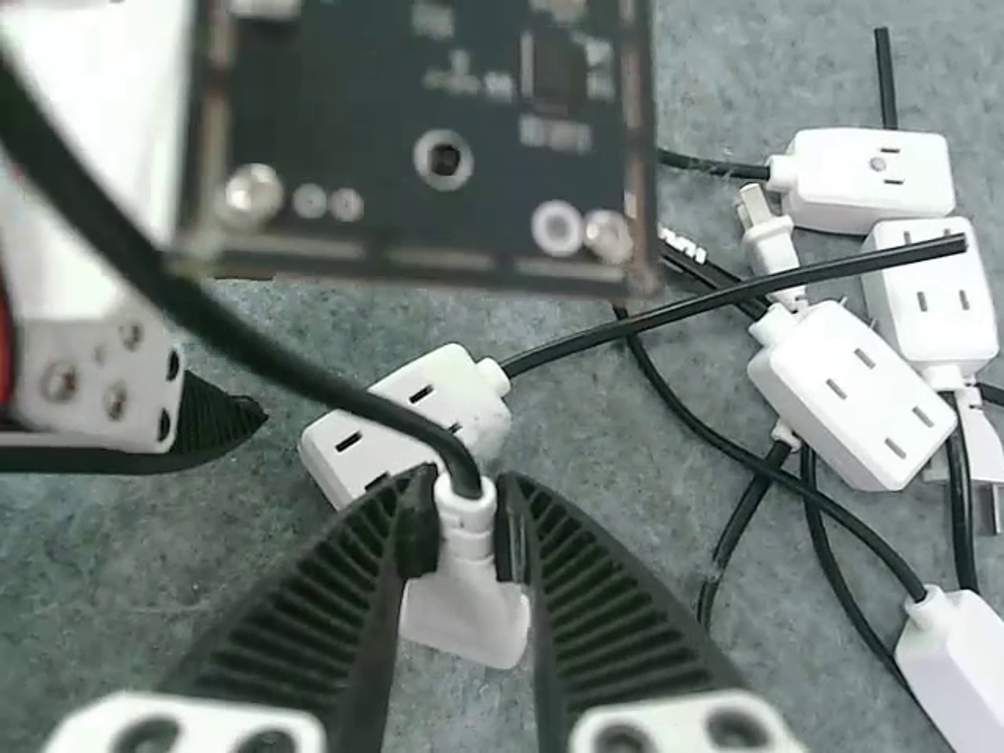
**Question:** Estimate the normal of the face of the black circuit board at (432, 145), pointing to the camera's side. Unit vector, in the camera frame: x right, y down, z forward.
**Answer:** x=0.23, y=-0.09, z=-0.97

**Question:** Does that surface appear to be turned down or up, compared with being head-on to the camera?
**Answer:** Up.

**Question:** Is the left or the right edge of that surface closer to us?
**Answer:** Left.

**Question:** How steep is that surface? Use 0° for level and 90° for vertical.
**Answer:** 12°.

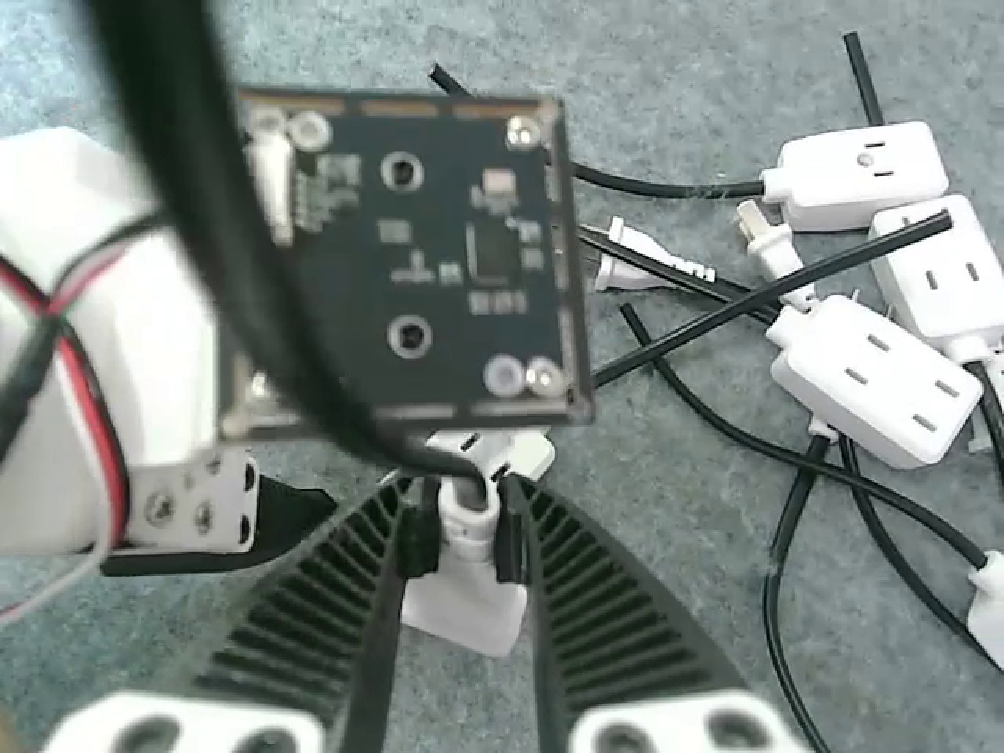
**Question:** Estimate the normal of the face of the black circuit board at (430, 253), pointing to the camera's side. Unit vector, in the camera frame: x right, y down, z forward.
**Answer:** x=0.12, y=-0.19, z=-0.97

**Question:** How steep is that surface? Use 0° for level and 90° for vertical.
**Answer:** 11°.

